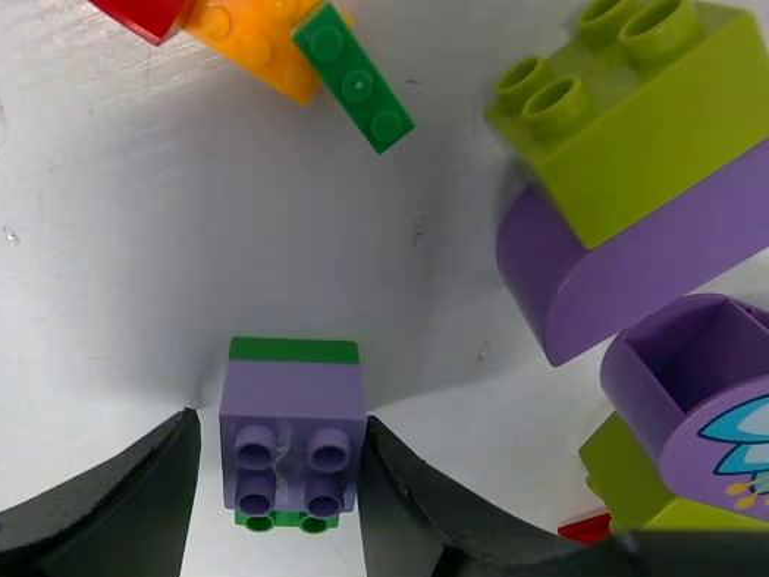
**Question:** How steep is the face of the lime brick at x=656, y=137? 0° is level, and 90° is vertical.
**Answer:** 3 deg

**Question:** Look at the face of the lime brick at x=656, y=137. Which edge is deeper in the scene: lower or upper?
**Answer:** lower

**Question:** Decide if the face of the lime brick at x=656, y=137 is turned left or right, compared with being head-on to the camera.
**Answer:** right

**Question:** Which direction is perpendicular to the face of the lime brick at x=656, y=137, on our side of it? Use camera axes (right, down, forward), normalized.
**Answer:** x=0.10, y=0.46, z=-0.88

